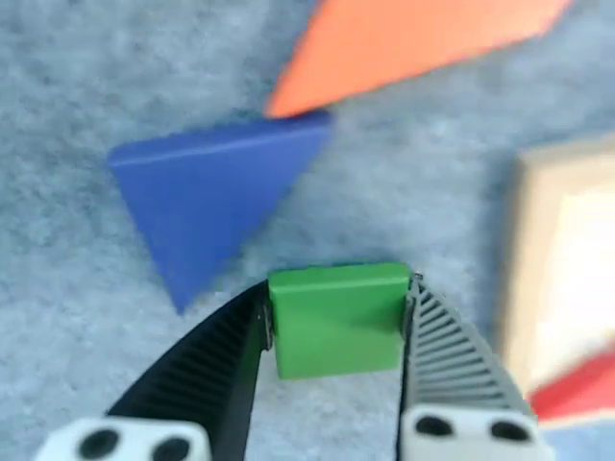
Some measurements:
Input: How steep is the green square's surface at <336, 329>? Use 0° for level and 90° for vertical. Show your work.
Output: Normal (right, down, forward): (0.07, 0.59, -0.81)
Up: (0.04, 0.60, -0.80)
Result: 2°
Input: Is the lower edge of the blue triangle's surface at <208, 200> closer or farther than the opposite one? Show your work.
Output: Normal (right, down, forward): (0.06, 0.60, -0.80)
Result: farther
